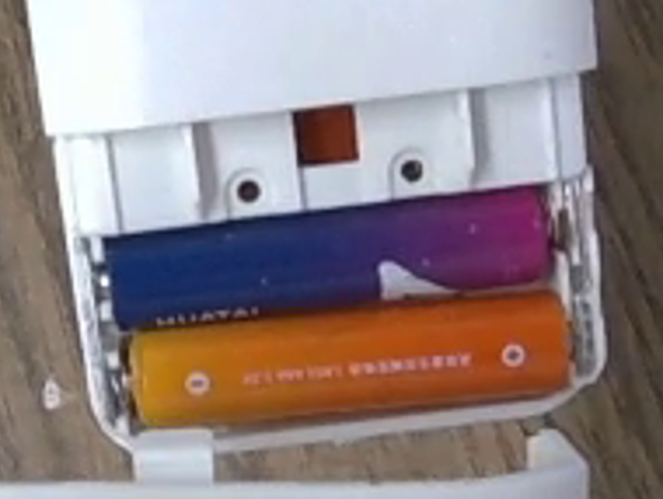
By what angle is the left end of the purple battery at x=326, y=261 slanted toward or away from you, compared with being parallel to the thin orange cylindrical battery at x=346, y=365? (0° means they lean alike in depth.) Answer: Toward me by 3°
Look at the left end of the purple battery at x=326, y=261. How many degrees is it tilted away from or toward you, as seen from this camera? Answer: Toward me by 3°
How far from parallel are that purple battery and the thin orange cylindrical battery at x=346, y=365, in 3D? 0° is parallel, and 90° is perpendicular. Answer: 3°
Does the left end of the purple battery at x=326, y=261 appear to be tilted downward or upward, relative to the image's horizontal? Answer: Downward
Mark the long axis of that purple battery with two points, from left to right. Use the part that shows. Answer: x=108, y=291 and x=550, y=229
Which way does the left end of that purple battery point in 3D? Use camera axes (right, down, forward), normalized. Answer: (-0.99, 0.14, -0.06)
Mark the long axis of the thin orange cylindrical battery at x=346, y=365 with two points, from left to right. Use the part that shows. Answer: x=130, y=388 and x=569, y=341
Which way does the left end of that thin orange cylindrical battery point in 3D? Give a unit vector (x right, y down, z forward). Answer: (-0.99, 0.12, -0.02)
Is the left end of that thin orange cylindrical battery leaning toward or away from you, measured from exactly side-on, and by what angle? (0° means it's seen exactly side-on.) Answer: Toward me by 1°
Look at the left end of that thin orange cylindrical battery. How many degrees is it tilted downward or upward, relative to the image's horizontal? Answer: Downward by 6°
